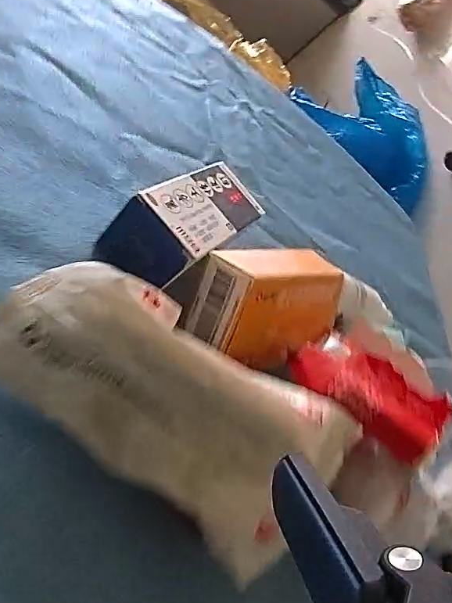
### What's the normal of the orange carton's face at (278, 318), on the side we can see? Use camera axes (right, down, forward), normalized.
[0.73, 0.35, -0.58]

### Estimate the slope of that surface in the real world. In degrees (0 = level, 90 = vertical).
46°

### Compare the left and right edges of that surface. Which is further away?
the right edge

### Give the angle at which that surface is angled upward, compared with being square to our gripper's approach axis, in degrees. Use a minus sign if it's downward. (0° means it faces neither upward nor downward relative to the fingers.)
-13

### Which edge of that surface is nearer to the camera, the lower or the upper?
the upper edge

